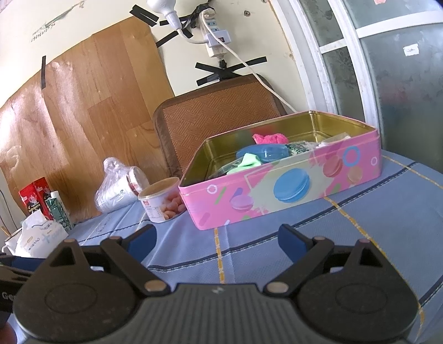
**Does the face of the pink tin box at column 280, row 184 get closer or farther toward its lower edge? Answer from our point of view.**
farther

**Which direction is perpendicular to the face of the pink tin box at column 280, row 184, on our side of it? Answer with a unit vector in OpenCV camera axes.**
x=-0.05, y=0.35, z=-0.93

